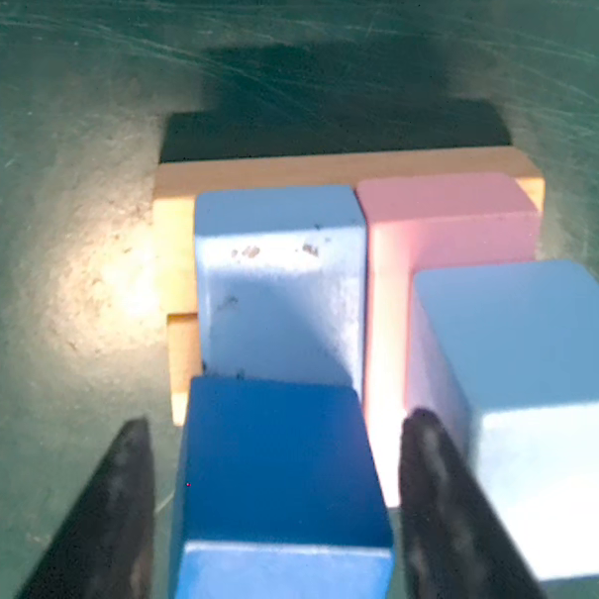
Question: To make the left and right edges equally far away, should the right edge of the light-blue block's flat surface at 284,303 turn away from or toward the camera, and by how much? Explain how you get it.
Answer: Normal (right, down, forward): [0.09, 0.55, -0.83]
Result: Turn it 5 degrees toward the camera.

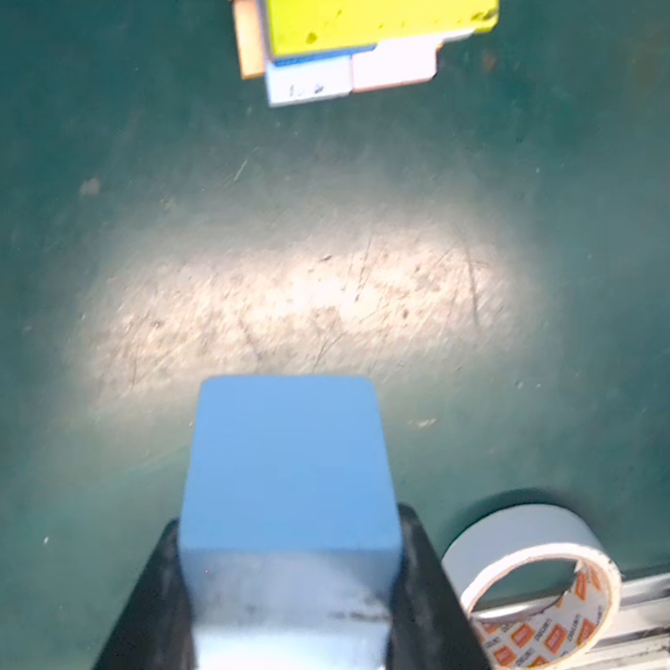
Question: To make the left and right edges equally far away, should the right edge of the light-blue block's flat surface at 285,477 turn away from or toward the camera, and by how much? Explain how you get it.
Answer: Normal (right, down, forward): [0.08, -0.74, -0.67]
Result: Turn it 2 degrees toward the camera.

